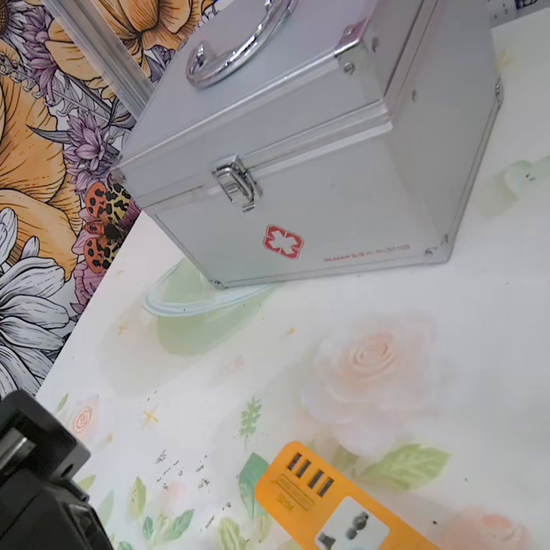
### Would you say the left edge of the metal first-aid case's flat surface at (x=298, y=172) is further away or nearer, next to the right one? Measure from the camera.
Further away.

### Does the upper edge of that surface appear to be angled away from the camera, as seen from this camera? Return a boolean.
False

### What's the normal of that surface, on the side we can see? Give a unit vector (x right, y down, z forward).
[-0.36, 0.75, -0.55]

